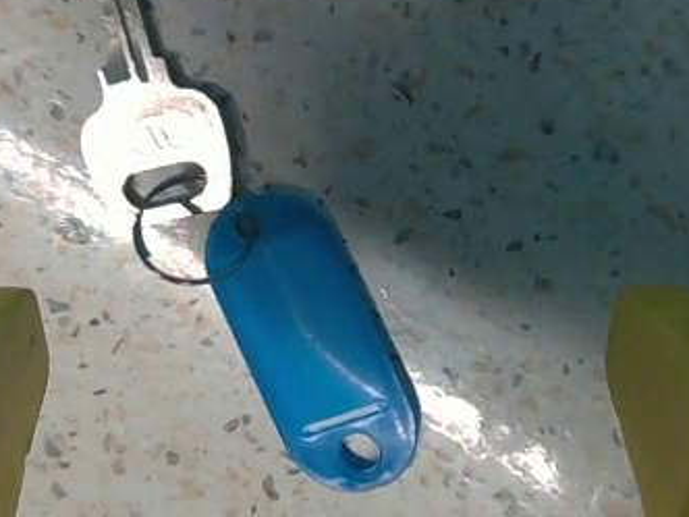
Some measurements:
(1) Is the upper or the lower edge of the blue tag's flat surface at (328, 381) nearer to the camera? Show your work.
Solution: Normal (right, down, forward): [-0.11, 0.36, -0.93]
Result: Upper
